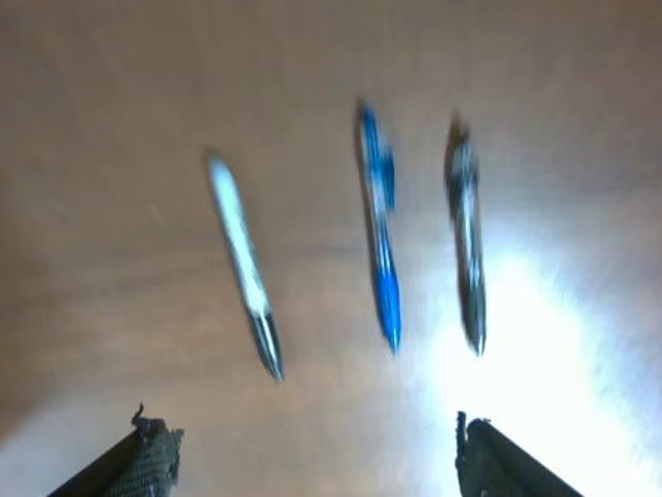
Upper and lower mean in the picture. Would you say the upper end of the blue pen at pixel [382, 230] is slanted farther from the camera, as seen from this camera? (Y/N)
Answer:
N
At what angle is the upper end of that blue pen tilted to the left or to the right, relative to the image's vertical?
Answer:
4 degrees to the left.
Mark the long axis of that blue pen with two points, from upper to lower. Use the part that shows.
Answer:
[372, 105] and [391, 352]
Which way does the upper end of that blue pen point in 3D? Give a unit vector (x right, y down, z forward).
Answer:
[-0.11, -0.94, -0.33]
